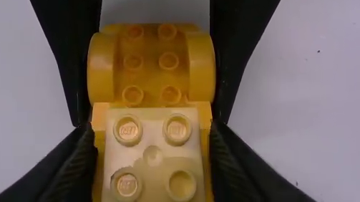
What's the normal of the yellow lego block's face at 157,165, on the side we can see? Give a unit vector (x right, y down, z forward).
[0.05, -0.39, -0.92]
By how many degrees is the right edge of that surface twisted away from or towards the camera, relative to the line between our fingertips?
Towards by 1 degree.
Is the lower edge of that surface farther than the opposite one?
No.
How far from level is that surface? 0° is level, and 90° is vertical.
2 degrees.
